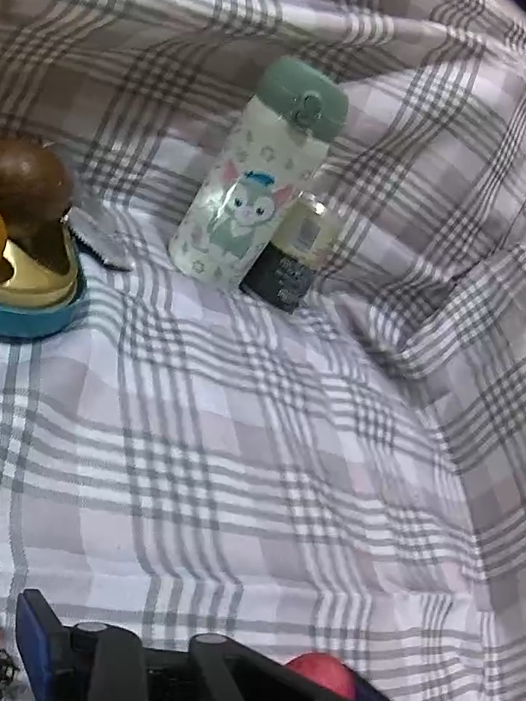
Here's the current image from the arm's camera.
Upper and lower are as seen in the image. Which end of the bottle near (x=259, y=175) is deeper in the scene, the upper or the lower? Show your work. Ends: upper (x=319, y=71); lower (x=194, y=279)
Axis, lower to upper (right, down, forward): [0.58, -0.64, -0.50]
Result: The lower end
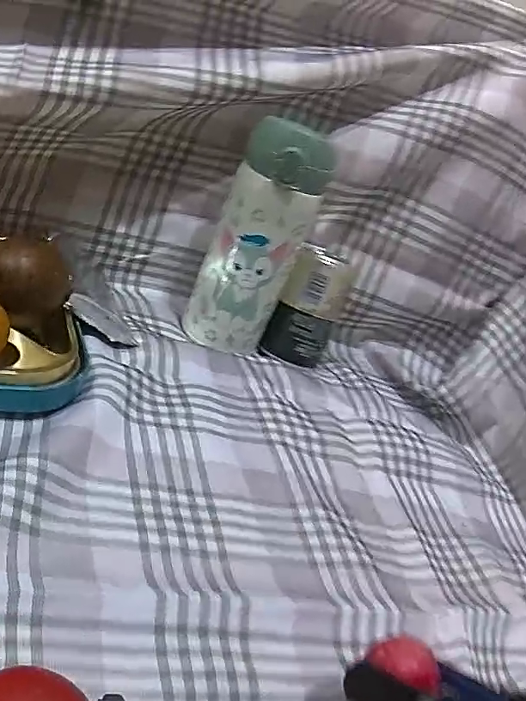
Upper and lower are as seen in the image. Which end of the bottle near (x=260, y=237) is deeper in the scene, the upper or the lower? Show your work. Ends: upper (x=301, y=124); lower (x=215, y=350)
Axis, lower to upper (right, down, forward): [0.38, -0.80, -0.47]
Result: The lower end
